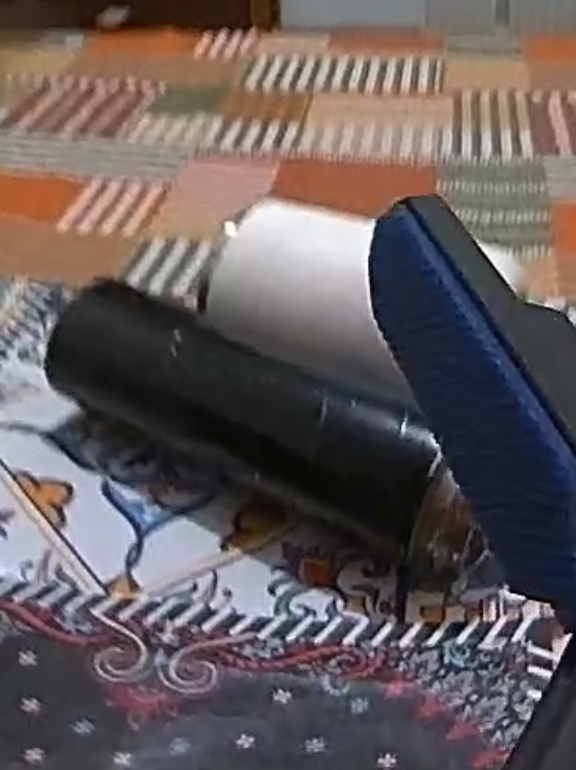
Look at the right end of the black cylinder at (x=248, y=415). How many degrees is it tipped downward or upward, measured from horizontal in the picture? Down by 26 degrees
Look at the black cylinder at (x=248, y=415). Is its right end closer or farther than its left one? Closer
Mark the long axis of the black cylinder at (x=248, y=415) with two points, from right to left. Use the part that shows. (x=439, y=502) and (x=59, y=318)
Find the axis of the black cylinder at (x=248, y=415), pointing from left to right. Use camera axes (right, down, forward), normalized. x=0.81, y=0.39, z=-0.44
